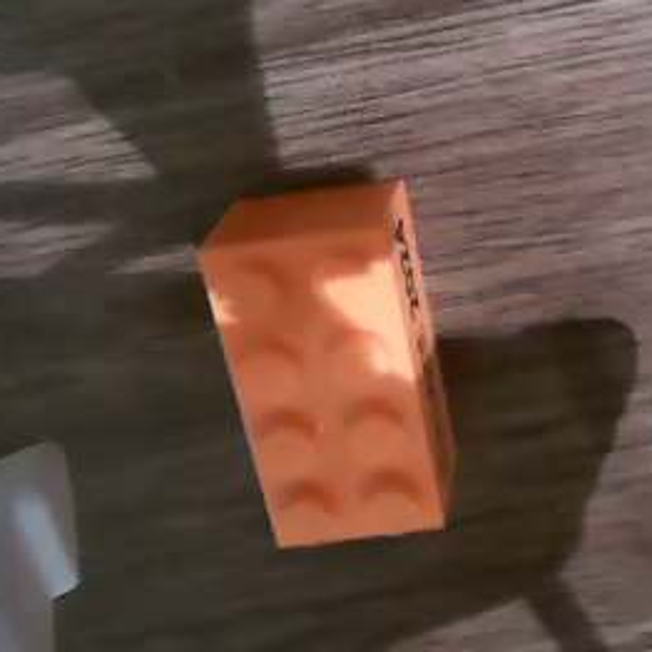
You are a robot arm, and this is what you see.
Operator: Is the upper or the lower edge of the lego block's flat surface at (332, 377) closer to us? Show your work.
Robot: Normal (right, down, forward): x=-0.17, y=0.43, z=-0.88
Result: the upper edge
